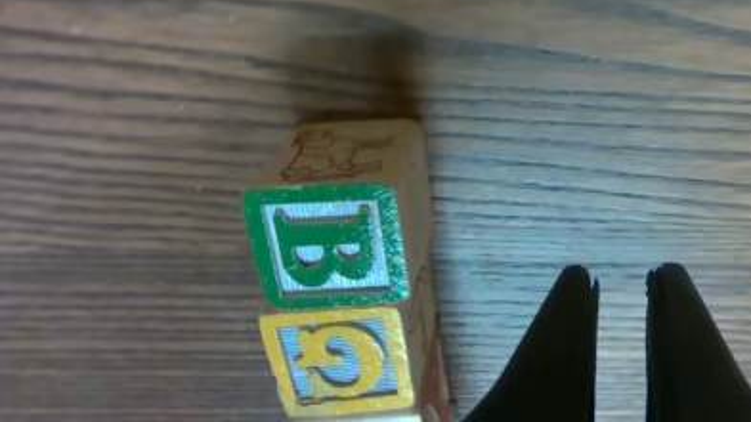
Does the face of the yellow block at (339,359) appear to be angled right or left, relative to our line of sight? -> Left.
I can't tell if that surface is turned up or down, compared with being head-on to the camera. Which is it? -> Down.
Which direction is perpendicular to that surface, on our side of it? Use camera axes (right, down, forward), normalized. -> [-0.23, 0.54, -0.81]
